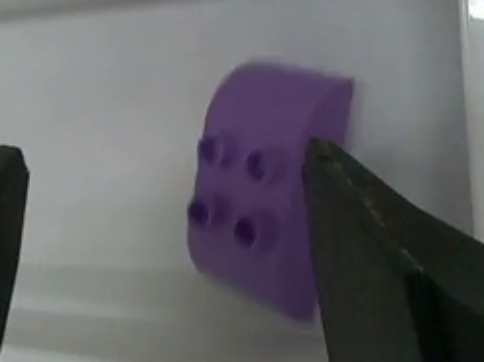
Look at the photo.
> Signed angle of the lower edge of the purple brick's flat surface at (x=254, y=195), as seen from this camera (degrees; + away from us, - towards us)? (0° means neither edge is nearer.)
-5
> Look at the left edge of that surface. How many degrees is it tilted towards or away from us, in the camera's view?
Away by 24°.
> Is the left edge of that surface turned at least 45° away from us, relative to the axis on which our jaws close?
No.
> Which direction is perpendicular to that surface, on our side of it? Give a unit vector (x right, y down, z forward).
(-0.41, -0.10, -0.91)
